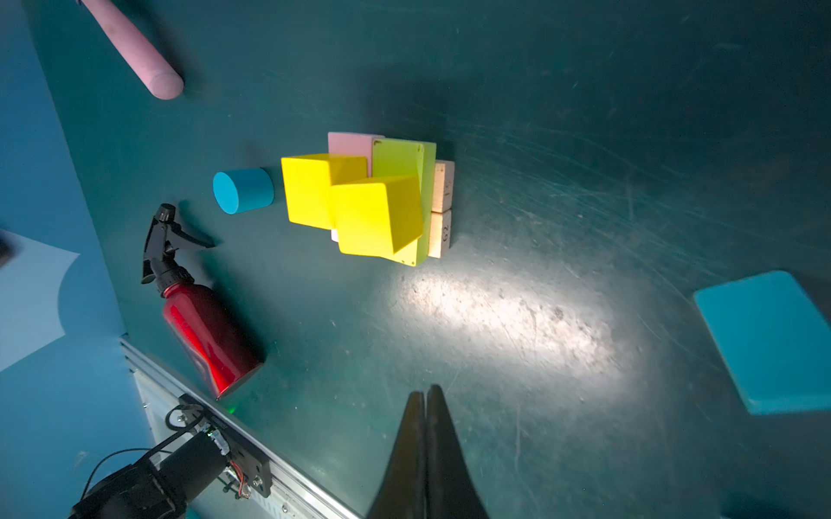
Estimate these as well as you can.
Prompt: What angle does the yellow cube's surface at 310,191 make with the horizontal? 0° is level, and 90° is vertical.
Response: 1 degree

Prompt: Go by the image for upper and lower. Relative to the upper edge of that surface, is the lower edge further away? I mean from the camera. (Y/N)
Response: Y

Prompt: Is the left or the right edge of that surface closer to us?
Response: right

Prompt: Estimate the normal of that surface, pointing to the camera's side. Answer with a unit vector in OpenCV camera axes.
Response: (-0.45, 0.34, -0.83)

